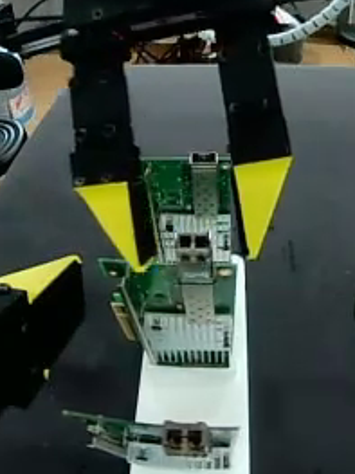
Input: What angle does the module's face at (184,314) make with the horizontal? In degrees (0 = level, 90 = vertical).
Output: 87°
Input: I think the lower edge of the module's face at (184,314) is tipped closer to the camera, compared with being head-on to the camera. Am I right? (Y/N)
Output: N
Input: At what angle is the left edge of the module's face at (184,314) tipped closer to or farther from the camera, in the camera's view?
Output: Farther by 3°
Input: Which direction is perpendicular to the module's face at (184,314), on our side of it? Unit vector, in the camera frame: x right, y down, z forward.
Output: (-0.05, 0.75, -0.66)
